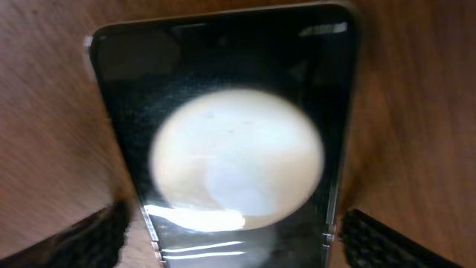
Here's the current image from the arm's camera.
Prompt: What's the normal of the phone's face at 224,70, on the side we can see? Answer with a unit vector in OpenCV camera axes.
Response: x=0.04, y=0.39, z=-0.92

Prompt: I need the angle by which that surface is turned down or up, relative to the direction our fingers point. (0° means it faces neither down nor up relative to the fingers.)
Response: 3 deg up

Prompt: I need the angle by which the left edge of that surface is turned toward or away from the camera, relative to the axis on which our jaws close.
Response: 3 deg toward

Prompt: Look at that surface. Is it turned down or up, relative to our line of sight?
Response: Down

